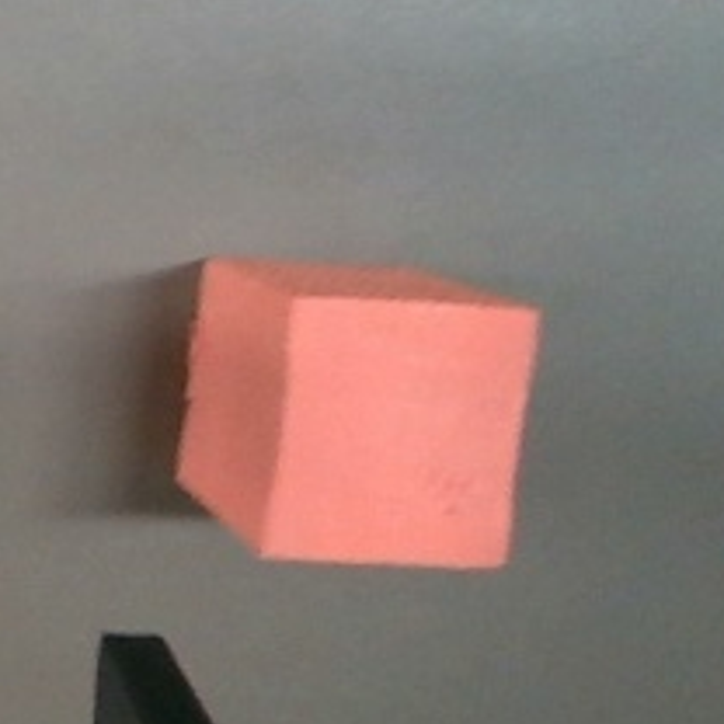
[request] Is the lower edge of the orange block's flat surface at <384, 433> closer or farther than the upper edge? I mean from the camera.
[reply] Farther.
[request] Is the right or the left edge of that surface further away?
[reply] Right.
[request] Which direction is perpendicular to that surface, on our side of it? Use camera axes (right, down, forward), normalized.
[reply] x=0.42, y=0.23, z=-0.88
